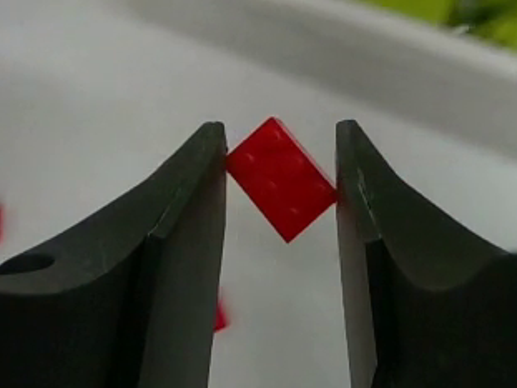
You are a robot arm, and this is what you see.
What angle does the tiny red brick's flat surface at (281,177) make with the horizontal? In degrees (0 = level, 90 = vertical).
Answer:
7°
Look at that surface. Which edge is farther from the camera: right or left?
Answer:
the left edge
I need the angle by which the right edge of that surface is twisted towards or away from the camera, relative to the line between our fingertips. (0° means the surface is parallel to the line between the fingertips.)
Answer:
9° towards the camera
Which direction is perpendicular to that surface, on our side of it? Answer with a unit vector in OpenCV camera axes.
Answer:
[-0.24, -0.02, -0.97]
